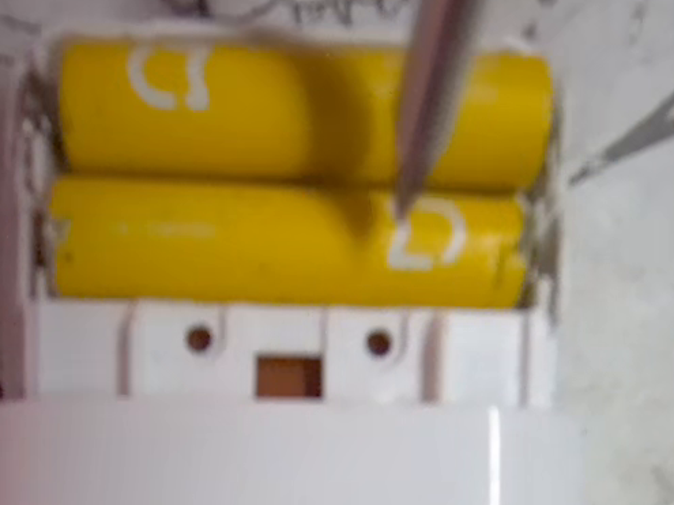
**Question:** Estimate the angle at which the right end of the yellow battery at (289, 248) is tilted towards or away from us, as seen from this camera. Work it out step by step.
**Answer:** Ends: right (527, 266); left (48, 230)
Axis, left to right (right, down, forward): (0.99, 0.08, 0.07)
Result: Away by 2°.

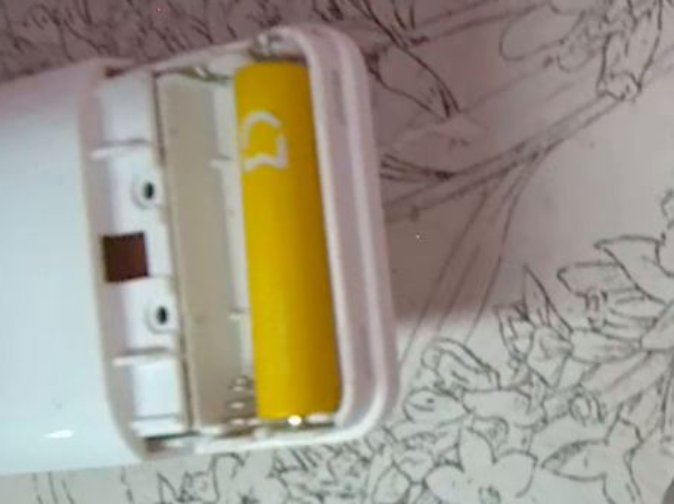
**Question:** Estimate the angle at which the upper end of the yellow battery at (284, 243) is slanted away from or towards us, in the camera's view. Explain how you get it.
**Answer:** Ends: upper (267, 62); lower (300, 420)
Axis, lower to upper (right, down, forward): (-0.09, -0.99, 0.09)
Result: Away by 6°.

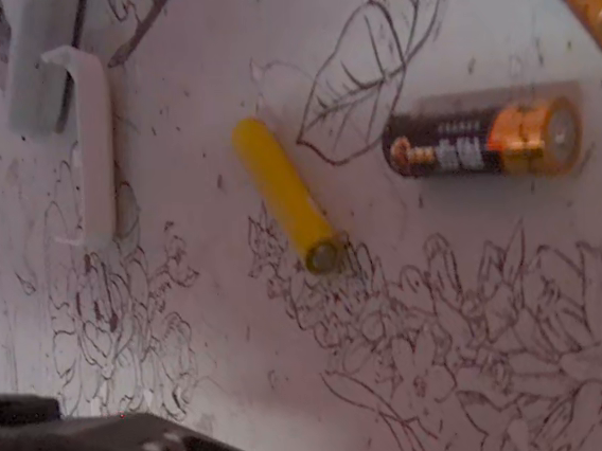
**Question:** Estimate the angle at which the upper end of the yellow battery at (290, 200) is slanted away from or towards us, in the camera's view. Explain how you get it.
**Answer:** Ends: upper (240, 121); lower (335, 272)
Axis, lower to upper (right, down, forward): (-0.39, -0.57, 0.72)
Result: Away by 48°.

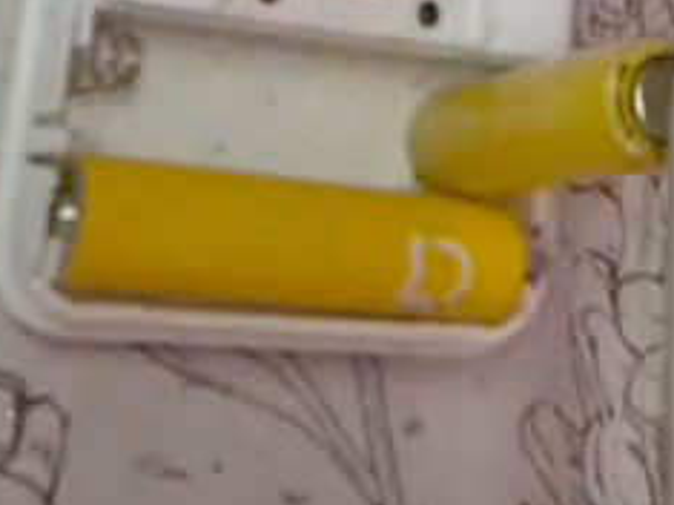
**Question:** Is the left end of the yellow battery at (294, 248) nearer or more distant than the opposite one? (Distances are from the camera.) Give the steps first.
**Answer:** Ends: left (50, 222); right (529, 273)
Axis, right to left (right, down, forward): (-0.91, -0.11, -0.39)
Result: Nearer.

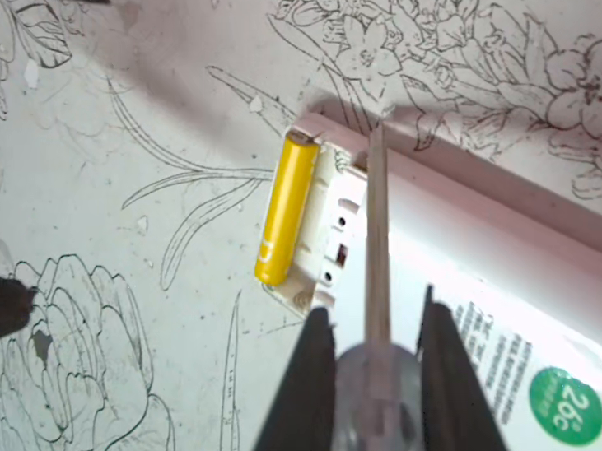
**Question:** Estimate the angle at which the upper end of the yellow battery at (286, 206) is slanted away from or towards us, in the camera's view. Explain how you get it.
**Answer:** Ends: upper (303, 133); lower (268, 285)
Axis, lower to upper (right, down, forward): (0.21, -0.86, -0.47)
Result: Towards by 27°.

